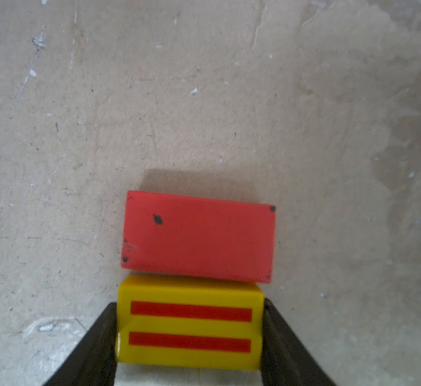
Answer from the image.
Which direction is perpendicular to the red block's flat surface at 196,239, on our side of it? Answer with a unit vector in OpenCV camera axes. x=0.10, y=-0.05, z=-0.99
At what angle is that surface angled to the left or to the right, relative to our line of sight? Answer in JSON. {"direction": "right", "degrees": 2}
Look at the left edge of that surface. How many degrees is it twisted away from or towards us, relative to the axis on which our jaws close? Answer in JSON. {"direction": "away", "degrees": 2}
